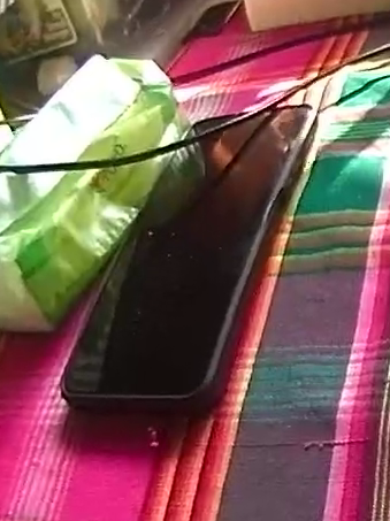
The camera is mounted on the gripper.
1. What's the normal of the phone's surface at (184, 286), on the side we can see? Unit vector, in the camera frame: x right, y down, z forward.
x=-0.43, y=-0.70, z=-0.58
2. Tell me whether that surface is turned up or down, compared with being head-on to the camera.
Up.
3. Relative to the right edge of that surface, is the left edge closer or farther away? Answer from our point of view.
Farther away.
